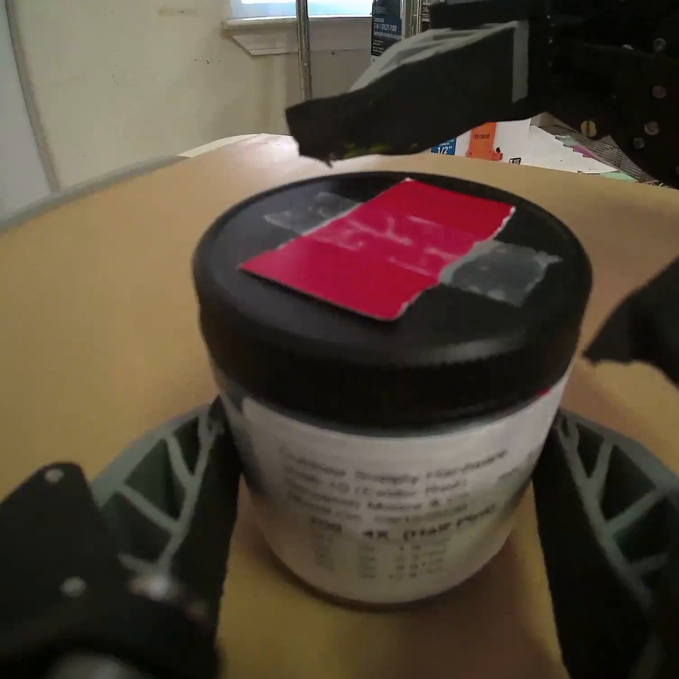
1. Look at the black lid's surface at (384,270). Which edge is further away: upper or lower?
upper
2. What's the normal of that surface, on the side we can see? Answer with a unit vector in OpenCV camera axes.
(-0.04, -0.71, -0.71)
